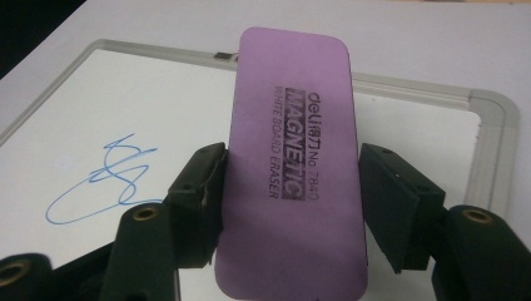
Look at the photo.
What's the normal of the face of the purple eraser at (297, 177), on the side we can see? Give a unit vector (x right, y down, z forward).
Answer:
(0.04, -0.32, -0.95)
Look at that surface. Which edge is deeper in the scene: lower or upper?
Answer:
the upper edge
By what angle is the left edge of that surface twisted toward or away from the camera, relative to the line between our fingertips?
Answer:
toward the camera by 2°
